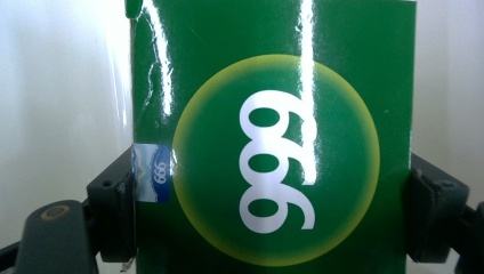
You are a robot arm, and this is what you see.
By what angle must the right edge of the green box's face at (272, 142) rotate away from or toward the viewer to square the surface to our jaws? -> turn it 1° toward the viewer
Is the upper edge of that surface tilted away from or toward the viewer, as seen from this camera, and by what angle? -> 5° toward the viewer
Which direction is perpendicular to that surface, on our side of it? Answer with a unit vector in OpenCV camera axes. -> (0.03, 0.07, -1.00)
